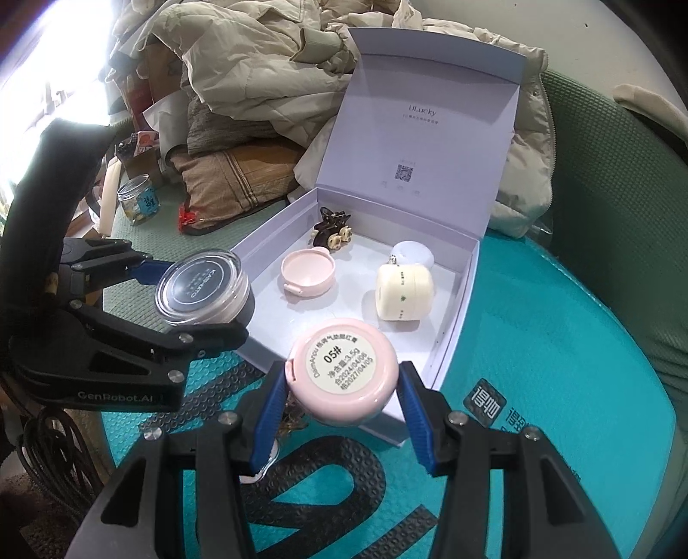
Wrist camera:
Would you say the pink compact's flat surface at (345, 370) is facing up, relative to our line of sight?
yes
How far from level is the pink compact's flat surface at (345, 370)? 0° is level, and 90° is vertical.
3 degrees
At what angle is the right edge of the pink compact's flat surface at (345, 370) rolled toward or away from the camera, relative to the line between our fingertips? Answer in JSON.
{"direction": "toward", "degrees": 2}
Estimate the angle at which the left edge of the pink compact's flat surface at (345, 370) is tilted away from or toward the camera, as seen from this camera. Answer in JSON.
{"direction": "away", "degrees": 1}
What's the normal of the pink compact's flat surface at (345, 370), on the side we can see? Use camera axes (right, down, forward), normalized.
[-0.02, -0.67, -0.74]
